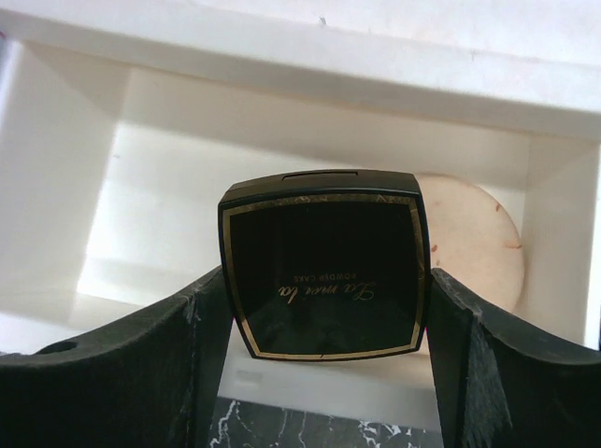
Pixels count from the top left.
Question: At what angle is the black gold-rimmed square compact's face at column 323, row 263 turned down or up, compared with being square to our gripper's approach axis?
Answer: Up by 33 degrees

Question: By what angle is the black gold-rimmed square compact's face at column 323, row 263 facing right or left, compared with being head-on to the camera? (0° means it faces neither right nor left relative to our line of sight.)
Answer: Left by 3 degrees

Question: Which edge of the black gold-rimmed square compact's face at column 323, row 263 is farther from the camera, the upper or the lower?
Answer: The lower edge

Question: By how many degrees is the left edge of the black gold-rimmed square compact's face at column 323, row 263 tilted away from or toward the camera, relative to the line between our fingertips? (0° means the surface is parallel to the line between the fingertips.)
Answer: 0 degrees

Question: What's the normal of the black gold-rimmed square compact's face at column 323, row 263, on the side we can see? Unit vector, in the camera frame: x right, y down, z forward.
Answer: [-0.11, 0.29, -0.95]

